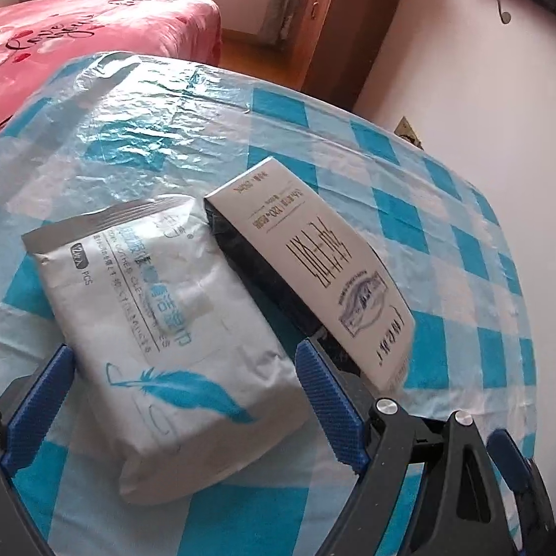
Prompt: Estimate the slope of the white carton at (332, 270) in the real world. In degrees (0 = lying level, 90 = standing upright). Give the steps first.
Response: Ends: upper (236, 165); lower (415, 385)
Axis, lower to upper (right, down, forward): (-0.65, -0.76, 0.01)
Up: (0.38, -0.45, -0.81)
Result: 5°

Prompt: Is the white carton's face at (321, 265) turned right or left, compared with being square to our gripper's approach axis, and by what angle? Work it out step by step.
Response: Normal (right, down, forward): (0.35, -0.32, -0.88)
Fingers: (-0.30, -0.31, 0.90)
Result: 4° right

